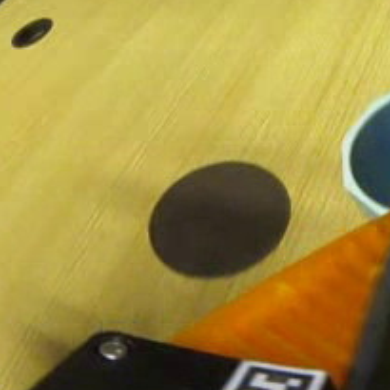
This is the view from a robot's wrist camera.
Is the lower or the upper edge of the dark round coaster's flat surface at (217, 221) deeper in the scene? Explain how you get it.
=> Normal (right, down, forward): (-0.48, -0.51, -0.71)
Result: the upper edge
